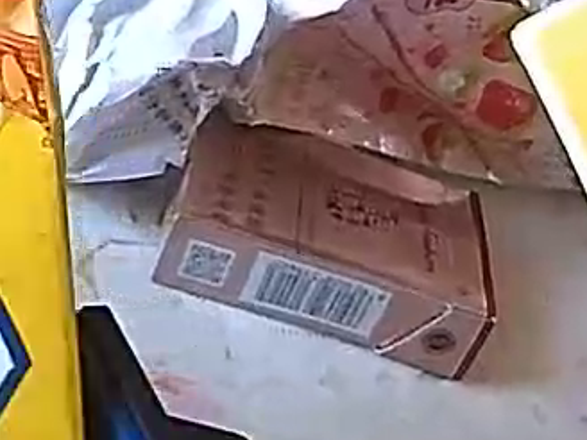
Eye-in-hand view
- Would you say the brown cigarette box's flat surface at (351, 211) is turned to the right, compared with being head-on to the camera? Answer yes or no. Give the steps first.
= Normal (right, down, forward): x=0.34, y=-0.73, z=-0.59
Result: Yes.
